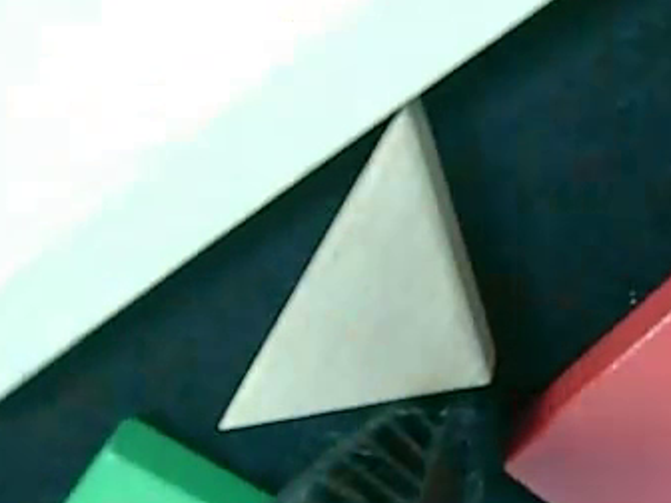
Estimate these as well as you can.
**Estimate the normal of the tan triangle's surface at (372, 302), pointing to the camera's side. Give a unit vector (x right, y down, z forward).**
[-0.33, 0.44, -0.83]

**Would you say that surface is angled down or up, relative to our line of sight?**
down

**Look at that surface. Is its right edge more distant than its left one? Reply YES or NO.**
NO

